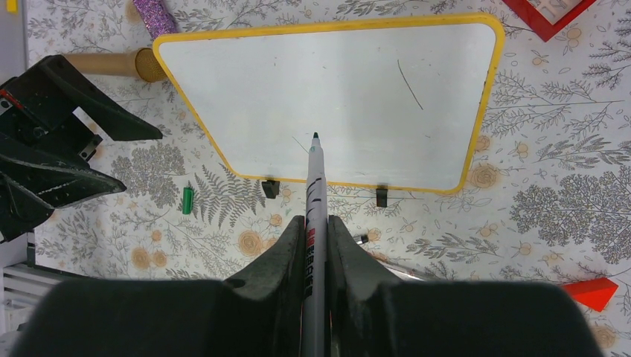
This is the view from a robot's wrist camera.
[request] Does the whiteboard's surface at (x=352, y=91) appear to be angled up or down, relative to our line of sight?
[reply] down
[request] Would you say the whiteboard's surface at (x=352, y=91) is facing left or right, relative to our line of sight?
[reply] left
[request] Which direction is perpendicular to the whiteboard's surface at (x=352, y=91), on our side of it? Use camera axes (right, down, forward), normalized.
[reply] x=-0.23, y=0.80, z=-0.55
